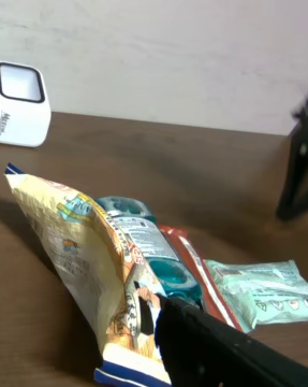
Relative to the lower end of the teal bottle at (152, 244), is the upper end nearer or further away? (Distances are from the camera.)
further away
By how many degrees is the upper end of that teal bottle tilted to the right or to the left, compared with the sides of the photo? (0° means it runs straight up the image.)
to the left by 36 degrees
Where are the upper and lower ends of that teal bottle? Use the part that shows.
(112, 188) and (197, 307)
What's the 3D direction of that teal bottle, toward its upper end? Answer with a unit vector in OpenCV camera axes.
[-0.49, -0.63, 0.60]
